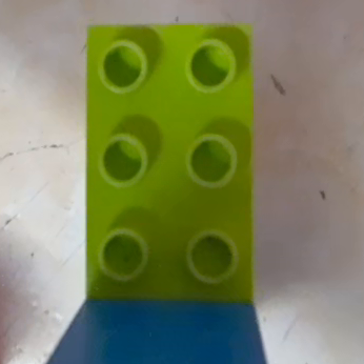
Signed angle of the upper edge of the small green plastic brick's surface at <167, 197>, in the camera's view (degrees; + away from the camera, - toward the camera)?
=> -6
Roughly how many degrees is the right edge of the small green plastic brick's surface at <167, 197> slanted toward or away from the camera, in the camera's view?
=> away by 1°
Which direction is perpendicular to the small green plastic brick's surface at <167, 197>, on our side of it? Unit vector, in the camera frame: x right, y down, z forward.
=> (0.03, 0.09, -1.00)
